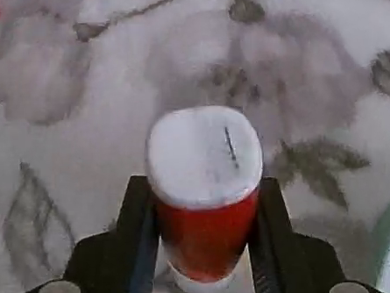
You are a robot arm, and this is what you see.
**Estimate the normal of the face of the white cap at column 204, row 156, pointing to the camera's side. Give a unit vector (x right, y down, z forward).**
x=-0.02, y=-0.39, z=-0.92

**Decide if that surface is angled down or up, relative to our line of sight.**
up

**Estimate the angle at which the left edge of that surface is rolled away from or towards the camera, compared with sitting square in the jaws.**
away by 1°

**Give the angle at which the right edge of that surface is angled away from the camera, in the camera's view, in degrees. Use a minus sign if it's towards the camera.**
-1

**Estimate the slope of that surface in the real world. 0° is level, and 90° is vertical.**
8°

